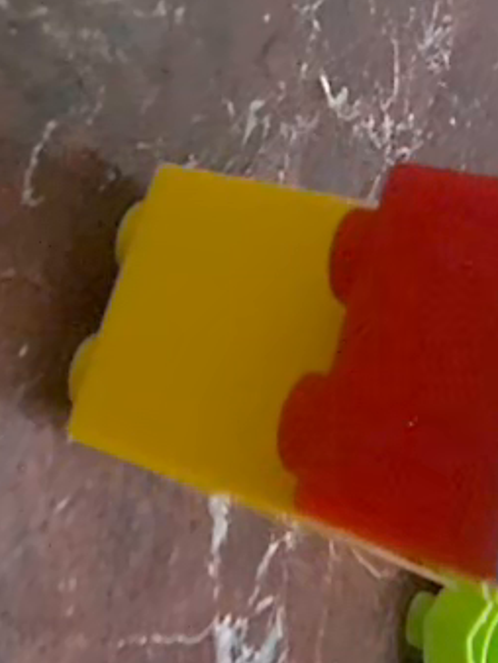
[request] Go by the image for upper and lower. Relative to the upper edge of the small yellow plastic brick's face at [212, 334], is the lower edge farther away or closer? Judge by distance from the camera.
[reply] closer
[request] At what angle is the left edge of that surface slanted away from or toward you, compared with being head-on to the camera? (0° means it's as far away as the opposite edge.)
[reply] away from me by 43 degrees
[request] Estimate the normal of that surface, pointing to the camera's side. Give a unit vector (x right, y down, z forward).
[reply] [-0.64, -0.23, -0.73]
